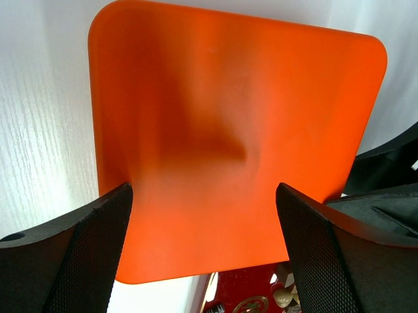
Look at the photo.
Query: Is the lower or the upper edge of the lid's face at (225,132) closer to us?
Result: the upper edge
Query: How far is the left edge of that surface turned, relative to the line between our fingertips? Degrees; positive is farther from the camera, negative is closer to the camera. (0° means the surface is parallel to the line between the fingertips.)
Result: -16
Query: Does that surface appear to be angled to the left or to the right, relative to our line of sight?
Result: to the right
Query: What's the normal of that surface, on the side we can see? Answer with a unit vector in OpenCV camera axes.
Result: [0.29, 0.41, -0.87]
